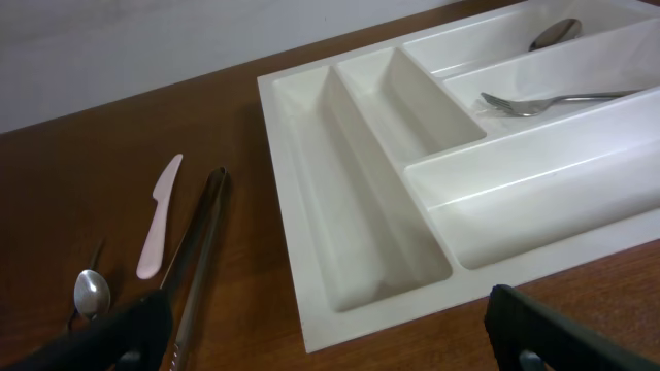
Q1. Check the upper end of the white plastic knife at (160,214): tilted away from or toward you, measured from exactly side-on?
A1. Away

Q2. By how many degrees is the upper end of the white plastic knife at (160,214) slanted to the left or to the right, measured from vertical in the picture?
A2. 11° right

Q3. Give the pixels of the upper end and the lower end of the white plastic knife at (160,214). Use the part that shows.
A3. (172,152) and (148,279)

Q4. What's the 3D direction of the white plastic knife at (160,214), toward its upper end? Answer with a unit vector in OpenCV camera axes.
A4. x=-0.23, y=-0.65, z=0.72

